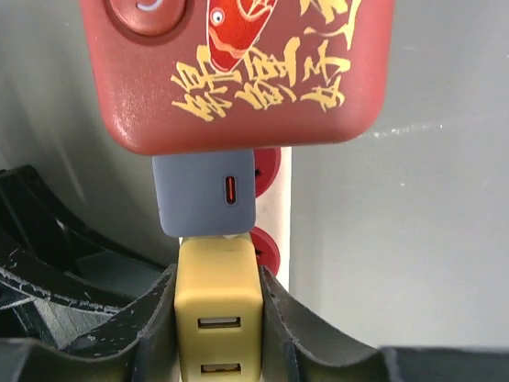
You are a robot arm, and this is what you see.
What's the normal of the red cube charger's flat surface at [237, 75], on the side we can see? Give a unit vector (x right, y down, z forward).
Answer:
[0.03, 0.30, -0.95]
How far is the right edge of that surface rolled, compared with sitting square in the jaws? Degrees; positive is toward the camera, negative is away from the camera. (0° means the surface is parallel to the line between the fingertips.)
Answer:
3
